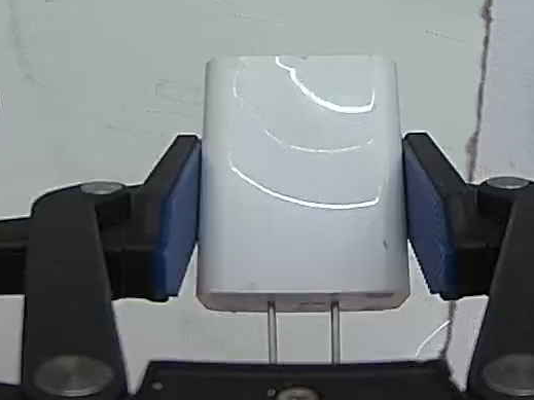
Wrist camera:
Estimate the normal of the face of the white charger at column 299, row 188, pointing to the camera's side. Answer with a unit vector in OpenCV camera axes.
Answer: [-0.05, -0.31, -0.95]
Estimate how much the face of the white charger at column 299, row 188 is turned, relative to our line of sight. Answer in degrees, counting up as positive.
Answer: 19
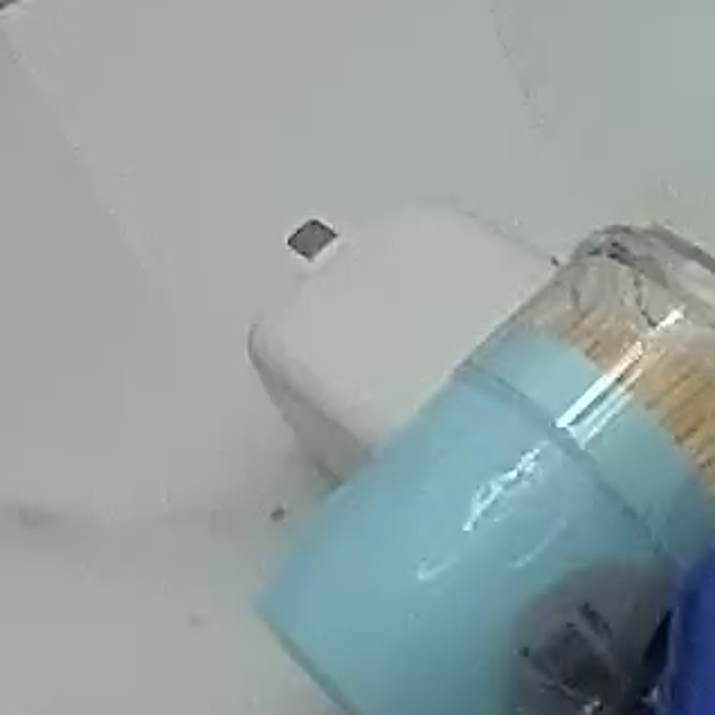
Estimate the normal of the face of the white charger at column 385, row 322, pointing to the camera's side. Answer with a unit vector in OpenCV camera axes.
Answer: [-0.37, -0.60, -0.71]
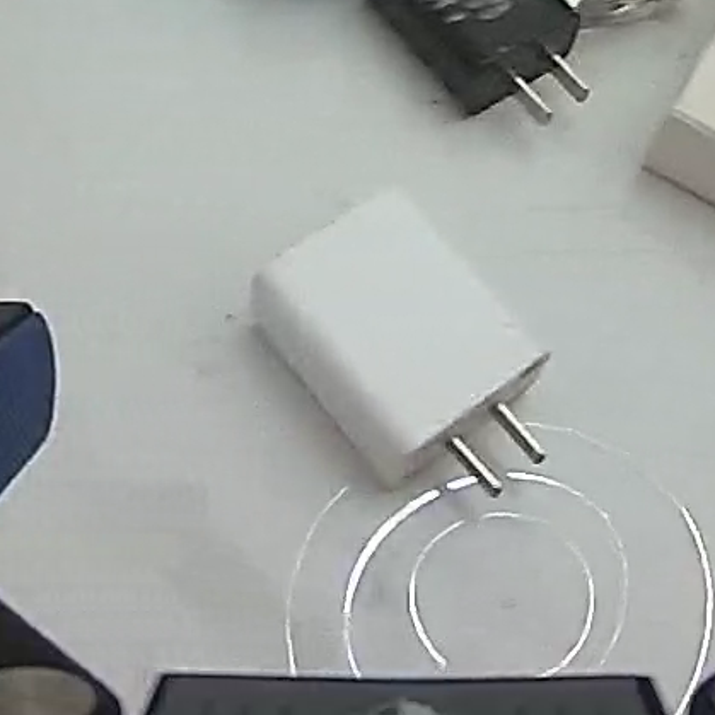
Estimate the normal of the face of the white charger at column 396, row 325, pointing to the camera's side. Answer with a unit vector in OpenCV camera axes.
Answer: [0.10, -0.39, -0.92]
